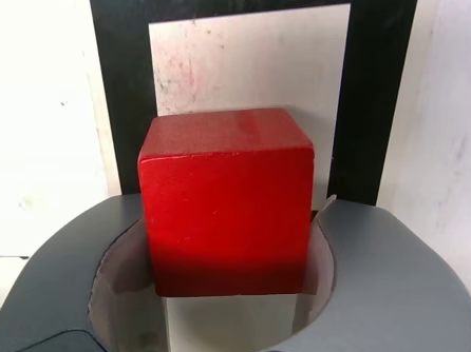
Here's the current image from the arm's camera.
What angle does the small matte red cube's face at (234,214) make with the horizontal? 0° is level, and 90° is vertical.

6 deg

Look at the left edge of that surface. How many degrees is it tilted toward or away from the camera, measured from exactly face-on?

Toward by 4 deg

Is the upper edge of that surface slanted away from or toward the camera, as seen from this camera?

Toward

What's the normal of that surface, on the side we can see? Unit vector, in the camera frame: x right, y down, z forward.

x=0.06, y=0.32, z=-0.94

